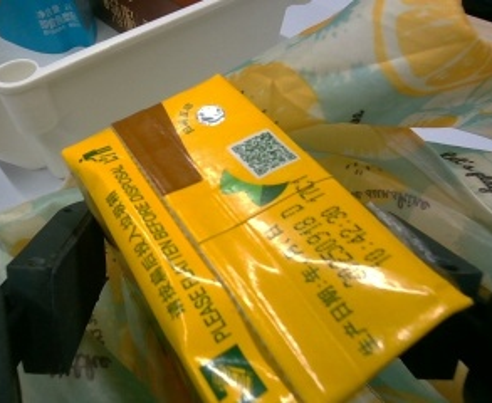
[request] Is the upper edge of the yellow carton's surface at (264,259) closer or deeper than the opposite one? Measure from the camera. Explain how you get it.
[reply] Normal (right, down, forward): x=0.07, y=-0.52, z=-0.85
Result: deeper
